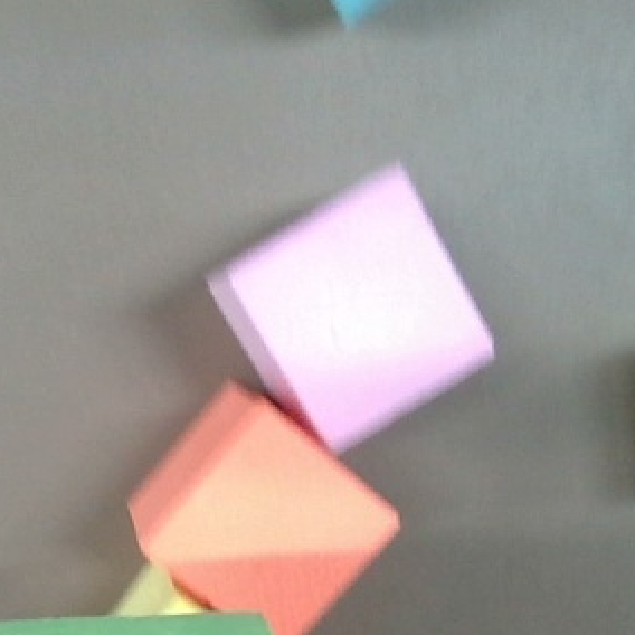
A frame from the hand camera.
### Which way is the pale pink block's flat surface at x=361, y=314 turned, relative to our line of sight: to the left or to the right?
to the right

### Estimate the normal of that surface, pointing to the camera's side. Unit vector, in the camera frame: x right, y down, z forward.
(0.23, 0.03, -0.97)

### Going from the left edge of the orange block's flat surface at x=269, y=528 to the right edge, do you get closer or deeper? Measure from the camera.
deeper

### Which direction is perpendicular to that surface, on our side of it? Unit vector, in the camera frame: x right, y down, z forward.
(0.24, 0.01, -0.97)

